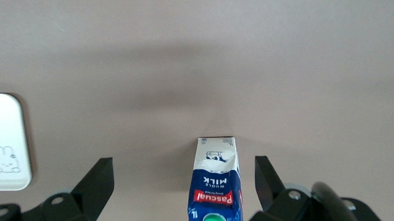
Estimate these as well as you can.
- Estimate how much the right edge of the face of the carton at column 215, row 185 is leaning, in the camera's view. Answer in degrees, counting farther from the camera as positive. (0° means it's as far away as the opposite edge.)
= 0
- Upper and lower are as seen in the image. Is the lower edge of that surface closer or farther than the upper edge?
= closer
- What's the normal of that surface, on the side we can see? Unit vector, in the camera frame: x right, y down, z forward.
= [-0.03, -0.90, -0.44]
